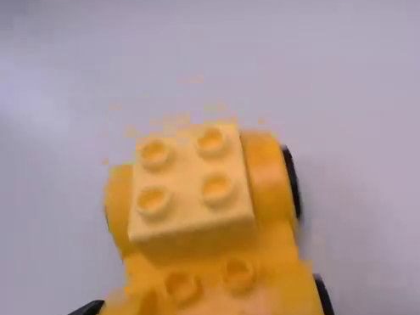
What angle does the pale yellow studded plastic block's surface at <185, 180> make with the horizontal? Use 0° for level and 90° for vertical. 3 deg.
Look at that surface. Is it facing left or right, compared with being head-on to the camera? Left.
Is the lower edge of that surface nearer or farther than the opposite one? Nearer.
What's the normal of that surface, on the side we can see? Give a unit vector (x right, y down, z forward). [-0.21, -0.62, -0.76]
